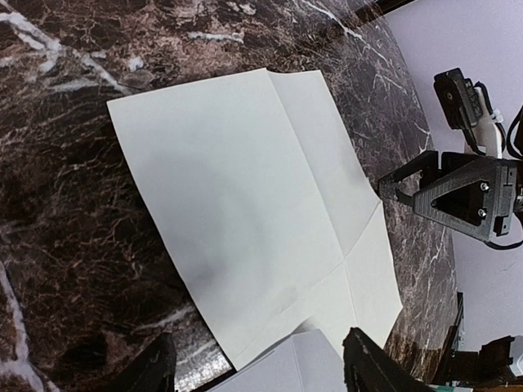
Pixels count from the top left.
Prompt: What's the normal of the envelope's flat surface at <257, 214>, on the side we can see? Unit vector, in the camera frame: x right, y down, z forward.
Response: [0.66, -0.16, -0.74]

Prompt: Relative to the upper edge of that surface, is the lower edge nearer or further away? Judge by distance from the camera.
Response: Nearer

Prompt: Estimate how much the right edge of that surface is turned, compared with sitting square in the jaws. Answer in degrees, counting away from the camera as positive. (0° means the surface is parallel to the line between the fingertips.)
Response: 41

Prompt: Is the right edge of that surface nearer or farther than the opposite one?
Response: Farther

